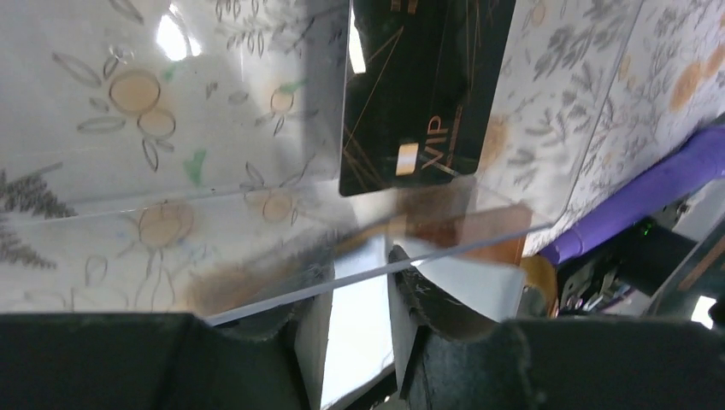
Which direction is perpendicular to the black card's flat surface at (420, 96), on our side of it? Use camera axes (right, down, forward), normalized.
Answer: x=0.50, y=0.44, z=-0.75
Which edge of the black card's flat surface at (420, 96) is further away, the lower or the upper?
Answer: lower
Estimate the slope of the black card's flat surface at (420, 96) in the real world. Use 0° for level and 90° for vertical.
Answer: 2 deg
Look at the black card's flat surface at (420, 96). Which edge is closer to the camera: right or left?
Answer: left
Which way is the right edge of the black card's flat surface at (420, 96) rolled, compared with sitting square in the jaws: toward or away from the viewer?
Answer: away
